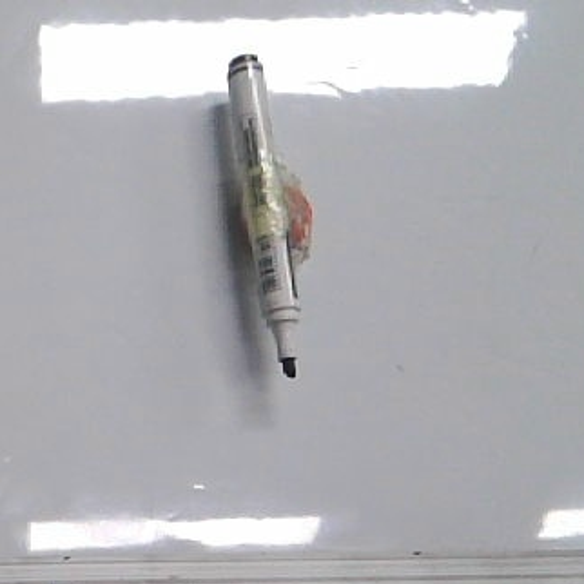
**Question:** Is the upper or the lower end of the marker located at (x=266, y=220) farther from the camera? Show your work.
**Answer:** Ends: upper (x=240, y=55); lower (x=291, y=376)
Axis, lower to upper (right, down, forward): [-0.17, -0.93, 0.33]
Result: the upper end

